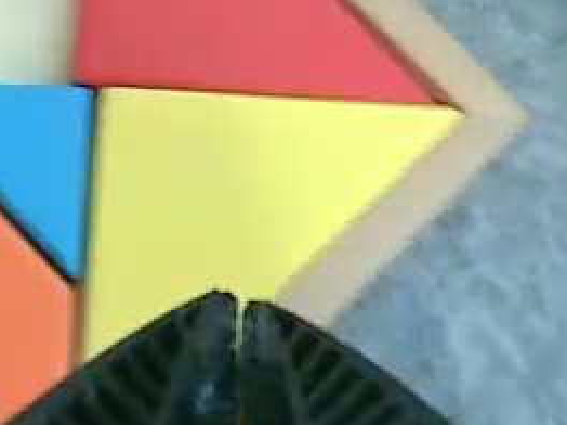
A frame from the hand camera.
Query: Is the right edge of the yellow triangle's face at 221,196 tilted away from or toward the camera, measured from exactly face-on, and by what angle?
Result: Away by 9 degrees.
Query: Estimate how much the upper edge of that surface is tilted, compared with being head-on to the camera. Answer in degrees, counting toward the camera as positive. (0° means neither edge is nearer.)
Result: -12
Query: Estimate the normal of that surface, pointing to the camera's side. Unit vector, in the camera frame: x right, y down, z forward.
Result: (0.21, -0.19, -0.96)
